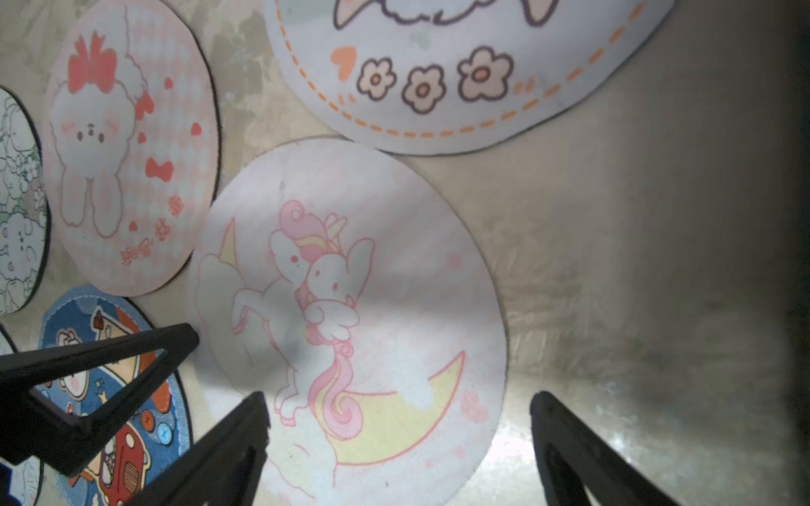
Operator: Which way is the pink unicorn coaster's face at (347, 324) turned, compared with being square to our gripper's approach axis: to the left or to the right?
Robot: left
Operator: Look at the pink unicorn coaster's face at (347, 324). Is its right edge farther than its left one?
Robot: no
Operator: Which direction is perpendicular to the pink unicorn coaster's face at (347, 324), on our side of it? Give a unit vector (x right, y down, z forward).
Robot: x=-0.31, y=0.06, z=-0.95
